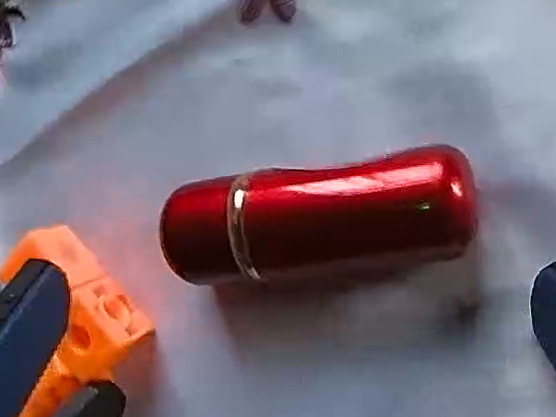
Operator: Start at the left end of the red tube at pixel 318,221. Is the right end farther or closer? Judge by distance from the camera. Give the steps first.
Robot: Ends: right 475,195; left 161,241
Axis, left to right (right, down, forward): x=0.93, y=-0.14, z=-0.34
Result: closer
